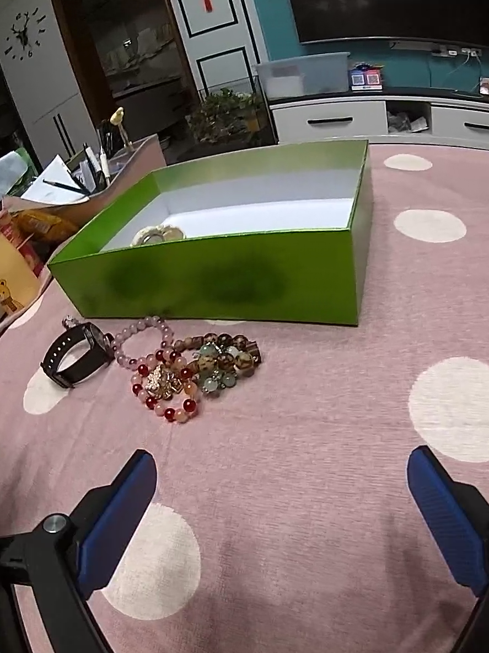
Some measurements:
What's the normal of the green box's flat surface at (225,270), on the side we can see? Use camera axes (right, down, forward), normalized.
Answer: (-0.31, 0.72, -0.62)
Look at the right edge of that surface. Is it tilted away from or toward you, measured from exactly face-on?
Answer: Toward.
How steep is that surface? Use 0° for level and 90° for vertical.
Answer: 90 degrees.
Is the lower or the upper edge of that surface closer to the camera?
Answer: Upper.
